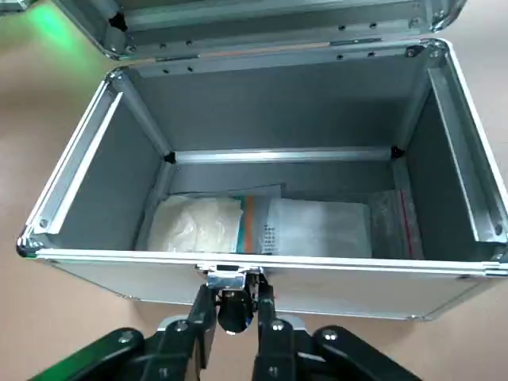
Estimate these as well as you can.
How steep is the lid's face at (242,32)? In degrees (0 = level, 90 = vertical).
24°
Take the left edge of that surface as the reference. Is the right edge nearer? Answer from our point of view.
yep
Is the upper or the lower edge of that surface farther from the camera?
the upper edge
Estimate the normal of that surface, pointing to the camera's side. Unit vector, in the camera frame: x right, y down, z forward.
x=-0.17, y=-0.11, z=-0.98
